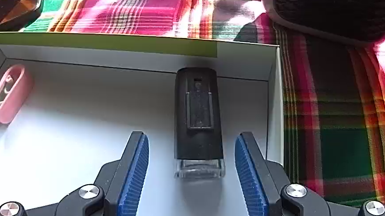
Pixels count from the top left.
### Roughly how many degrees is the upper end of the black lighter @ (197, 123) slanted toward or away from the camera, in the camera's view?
28° away from the camera

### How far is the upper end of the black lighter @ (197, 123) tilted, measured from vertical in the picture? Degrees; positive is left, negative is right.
4

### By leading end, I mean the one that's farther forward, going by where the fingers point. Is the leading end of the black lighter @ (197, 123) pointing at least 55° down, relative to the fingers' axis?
no

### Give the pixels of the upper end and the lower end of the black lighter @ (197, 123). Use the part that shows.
(193, 67) and (201, 178)

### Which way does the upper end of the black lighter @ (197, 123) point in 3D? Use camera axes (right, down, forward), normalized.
x=-0.05, y=-0.86, z=0.50

